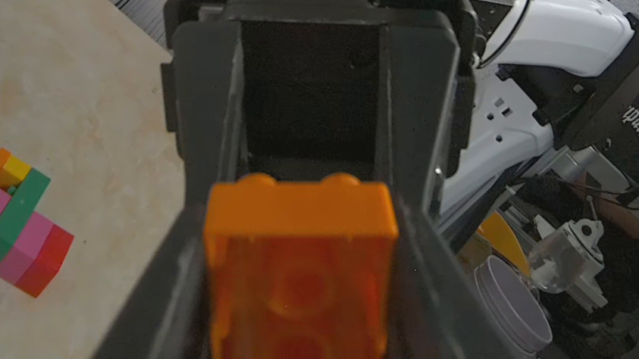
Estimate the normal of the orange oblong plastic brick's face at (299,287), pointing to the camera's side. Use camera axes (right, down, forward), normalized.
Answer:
x=0.07, y=0.56, z=-0.83
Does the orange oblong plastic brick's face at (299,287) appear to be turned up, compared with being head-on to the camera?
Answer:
No
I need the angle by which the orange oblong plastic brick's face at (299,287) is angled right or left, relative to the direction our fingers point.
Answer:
1 degree right
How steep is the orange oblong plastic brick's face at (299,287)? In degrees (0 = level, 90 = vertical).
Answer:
85 degrees
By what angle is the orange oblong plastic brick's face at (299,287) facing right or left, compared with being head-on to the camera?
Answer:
3 degrees right
